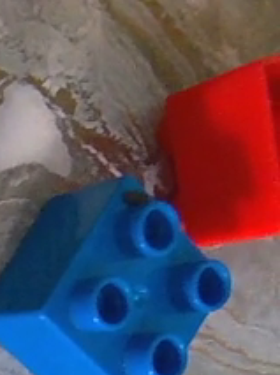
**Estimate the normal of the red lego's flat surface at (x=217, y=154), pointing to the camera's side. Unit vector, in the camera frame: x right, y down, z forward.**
x=-0.69, y=0.15, z=-0.71

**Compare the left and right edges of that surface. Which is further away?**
left

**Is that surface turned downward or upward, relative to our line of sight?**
down

